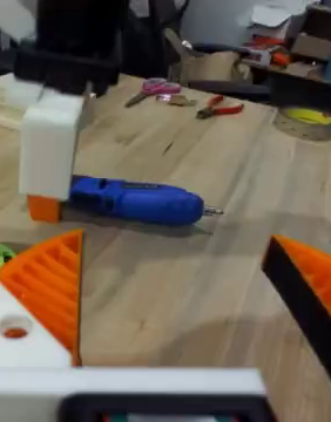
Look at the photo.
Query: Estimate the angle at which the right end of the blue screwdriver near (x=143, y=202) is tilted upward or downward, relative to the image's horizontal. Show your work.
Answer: Ends: right (x=222, y=213); left (x=69, y=191)
Result: downward by 8 deg
